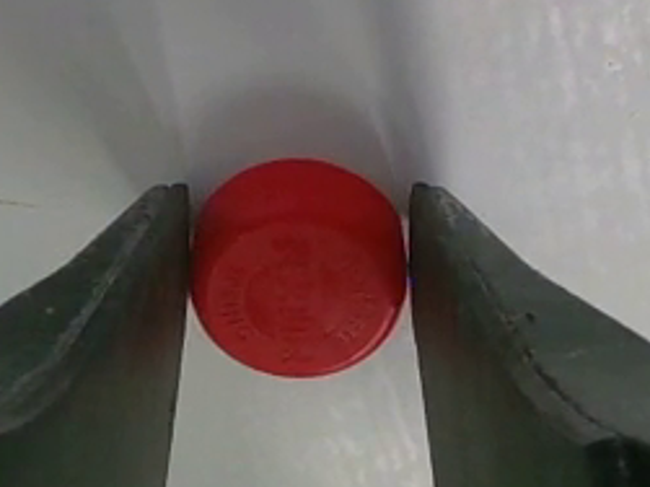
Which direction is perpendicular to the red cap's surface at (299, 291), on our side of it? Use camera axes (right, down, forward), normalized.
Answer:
x=0.01, y=0.51, z=-0.86
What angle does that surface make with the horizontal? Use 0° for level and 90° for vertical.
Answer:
1°.
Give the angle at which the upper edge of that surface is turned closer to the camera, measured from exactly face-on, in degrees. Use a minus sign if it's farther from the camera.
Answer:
33
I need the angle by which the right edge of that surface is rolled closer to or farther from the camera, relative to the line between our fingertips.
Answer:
0°.
